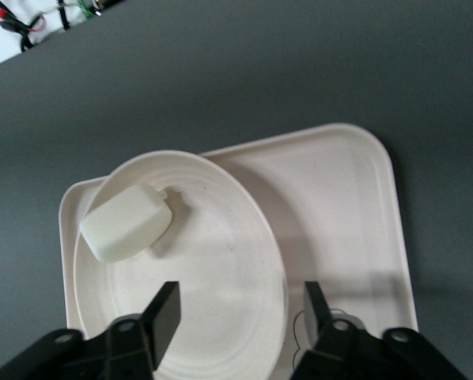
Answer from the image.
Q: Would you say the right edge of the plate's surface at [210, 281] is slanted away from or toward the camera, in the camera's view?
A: toward the camera
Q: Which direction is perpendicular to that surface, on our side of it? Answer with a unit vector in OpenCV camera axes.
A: [-0.43, -0.01, -0.90]
